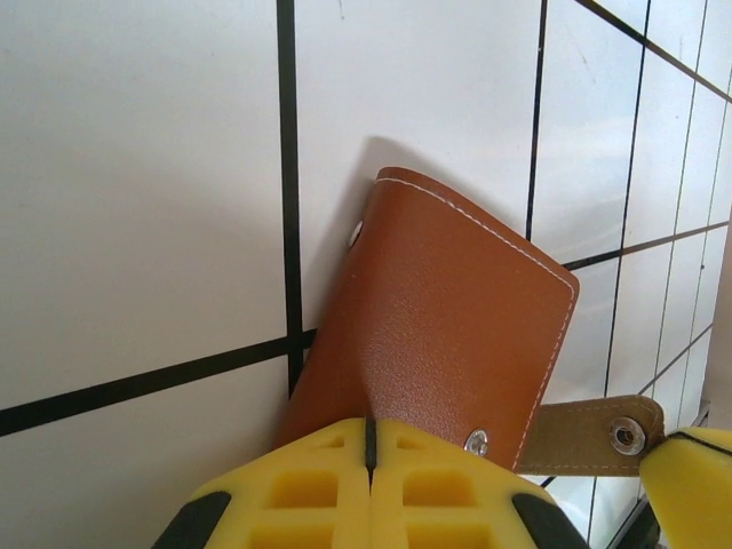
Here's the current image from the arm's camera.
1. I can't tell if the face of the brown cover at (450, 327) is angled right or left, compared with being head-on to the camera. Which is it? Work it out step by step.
Normal (right, down, forward): [0.51, 0.10, -0.85]
Result: right
